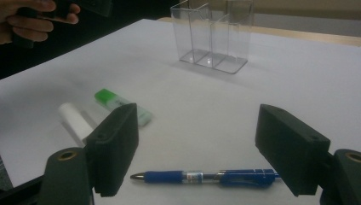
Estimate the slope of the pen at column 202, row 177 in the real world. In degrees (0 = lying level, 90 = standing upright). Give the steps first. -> Ends: right column 279, row 178; left column 130, row 176
Axis, left to right (right, down, forward): (0.99, -0.05, -0.15)
Up: (-0.13, -0.76, -0.64)
Result: 0°
